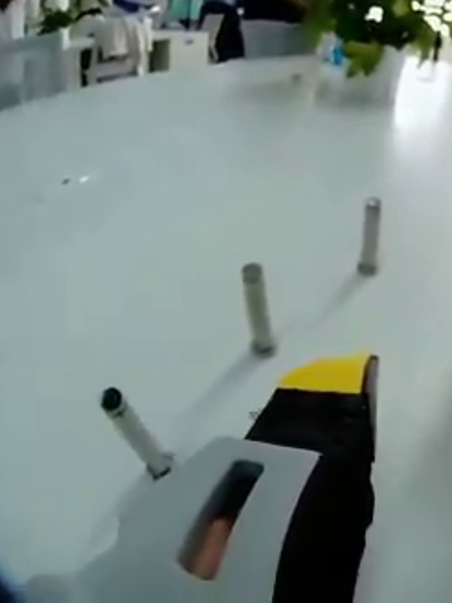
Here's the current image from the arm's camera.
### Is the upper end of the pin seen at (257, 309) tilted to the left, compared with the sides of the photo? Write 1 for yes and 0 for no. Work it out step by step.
Ends: upper (251, 263); lower (265, 354)
Result: 1

